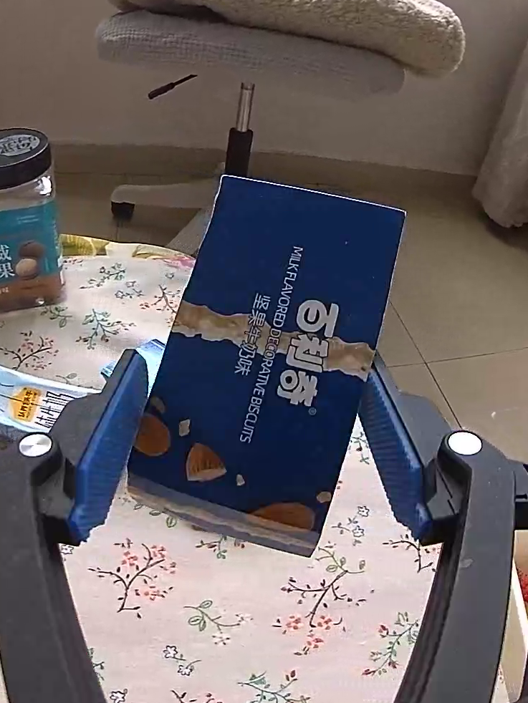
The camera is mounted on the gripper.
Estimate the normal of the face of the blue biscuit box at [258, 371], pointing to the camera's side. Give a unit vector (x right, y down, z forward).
x=-0.12, y=-0.08, z=-0.99
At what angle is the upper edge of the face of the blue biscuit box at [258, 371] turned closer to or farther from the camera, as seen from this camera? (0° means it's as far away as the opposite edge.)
farther by 2°
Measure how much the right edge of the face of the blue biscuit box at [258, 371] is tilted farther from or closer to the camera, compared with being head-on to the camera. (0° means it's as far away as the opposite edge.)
closer by 8°
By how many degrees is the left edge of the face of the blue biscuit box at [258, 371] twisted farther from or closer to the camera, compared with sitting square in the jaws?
farther by 10°
